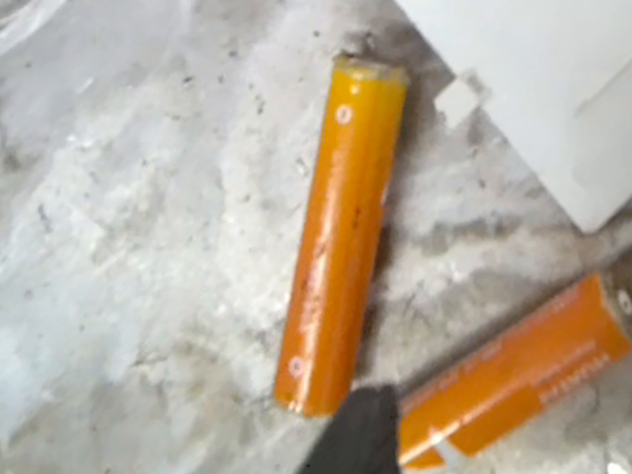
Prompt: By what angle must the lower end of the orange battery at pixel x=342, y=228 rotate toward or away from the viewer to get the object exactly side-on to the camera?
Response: Turn it 20 deg toward the viewer

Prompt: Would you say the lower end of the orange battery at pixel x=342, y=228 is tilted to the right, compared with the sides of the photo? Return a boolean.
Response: False

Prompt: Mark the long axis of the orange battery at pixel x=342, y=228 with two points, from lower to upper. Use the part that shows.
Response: x=309, y=415 and x=372, y=60

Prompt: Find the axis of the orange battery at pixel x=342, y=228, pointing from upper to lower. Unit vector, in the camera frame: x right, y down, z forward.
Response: (-0.14, 0.93, 0.35)

